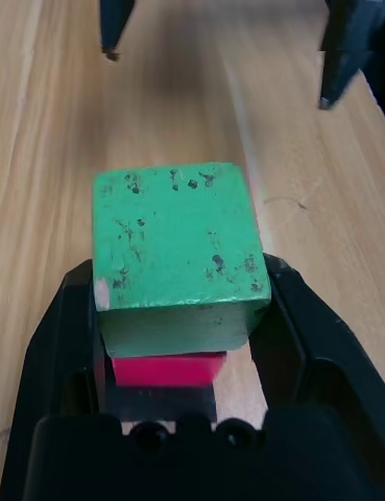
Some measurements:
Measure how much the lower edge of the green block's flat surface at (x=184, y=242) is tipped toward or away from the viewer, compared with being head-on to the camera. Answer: 30° toward
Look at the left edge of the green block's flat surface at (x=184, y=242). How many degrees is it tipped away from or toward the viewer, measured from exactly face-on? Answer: 5° toward
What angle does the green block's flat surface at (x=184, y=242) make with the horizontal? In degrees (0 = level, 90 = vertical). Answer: 3°
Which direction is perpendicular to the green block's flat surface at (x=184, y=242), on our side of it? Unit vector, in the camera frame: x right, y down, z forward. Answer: (0.09, -0.49, -0.87)
